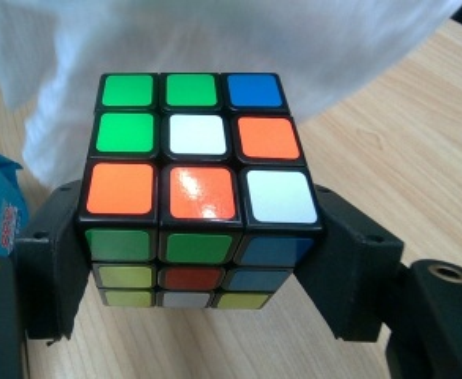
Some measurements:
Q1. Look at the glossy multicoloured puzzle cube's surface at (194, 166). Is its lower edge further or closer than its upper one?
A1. Closer.

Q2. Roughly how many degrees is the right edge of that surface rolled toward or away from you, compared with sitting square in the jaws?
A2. 0 deg.

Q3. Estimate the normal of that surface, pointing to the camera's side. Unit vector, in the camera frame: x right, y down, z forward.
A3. (0.19, -0.57, -0.80)

